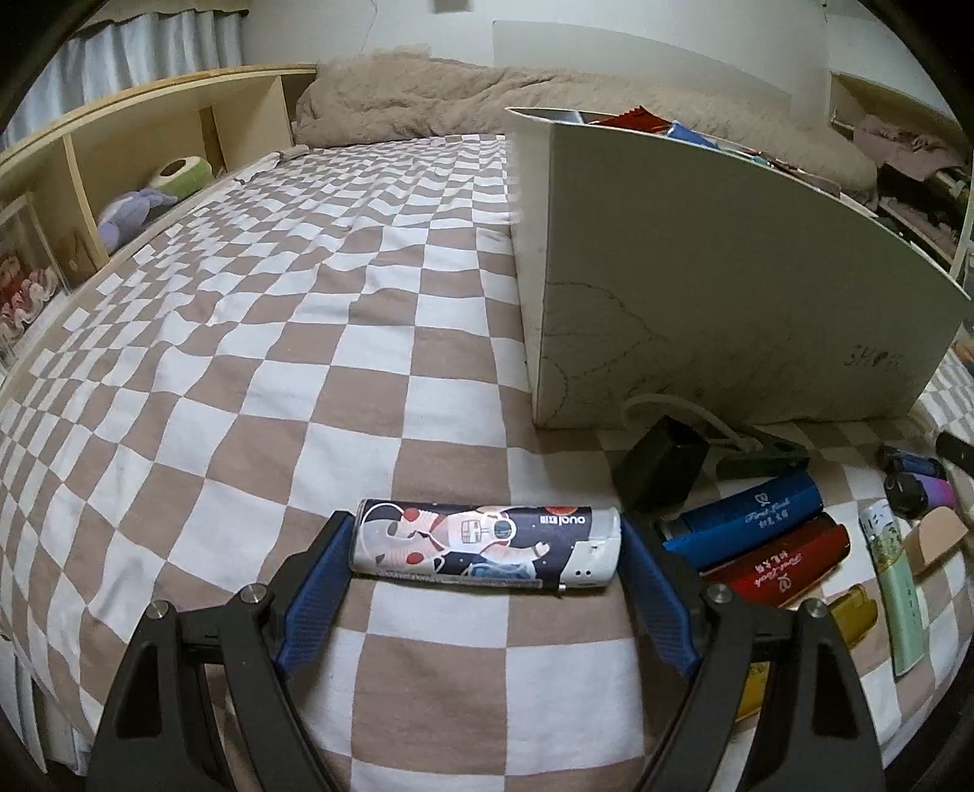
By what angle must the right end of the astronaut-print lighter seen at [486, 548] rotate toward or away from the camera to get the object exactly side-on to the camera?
turn it away from the camera by 3°
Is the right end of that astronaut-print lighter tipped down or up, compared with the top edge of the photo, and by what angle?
down by 3°
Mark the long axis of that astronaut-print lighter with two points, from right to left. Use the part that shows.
[620, 549] and [352, 535]
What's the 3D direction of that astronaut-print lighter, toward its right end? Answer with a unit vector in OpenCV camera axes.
(1.00, 0.03, -0.07)
